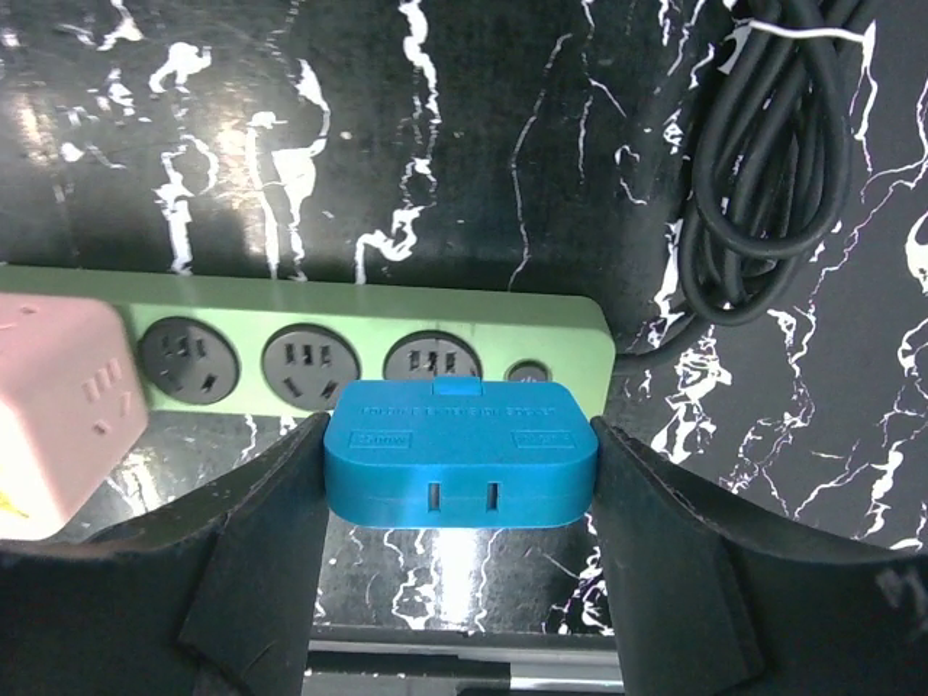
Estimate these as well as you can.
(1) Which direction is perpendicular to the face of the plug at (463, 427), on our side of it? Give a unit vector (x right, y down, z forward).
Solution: [0.05, -0.90, -0.43]
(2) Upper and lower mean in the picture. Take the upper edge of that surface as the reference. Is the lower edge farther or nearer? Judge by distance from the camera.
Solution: Nearer
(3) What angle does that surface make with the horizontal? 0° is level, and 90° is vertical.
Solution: 87 deg
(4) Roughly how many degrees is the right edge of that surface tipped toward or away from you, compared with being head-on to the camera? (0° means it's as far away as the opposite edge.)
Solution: Away by 5 deg
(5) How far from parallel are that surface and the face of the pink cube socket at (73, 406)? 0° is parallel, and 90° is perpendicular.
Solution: 90 deg
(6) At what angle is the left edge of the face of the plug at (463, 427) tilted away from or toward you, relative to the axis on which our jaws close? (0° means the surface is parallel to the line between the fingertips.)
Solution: Toward by 4 deg
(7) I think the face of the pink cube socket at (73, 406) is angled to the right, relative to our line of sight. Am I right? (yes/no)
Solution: Yes
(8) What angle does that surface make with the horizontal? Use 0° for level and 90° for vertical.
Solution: 89 deg
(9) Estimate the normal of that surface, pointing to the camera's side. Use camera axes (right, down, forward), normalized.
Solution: [1.00, 0.04, 0.02]
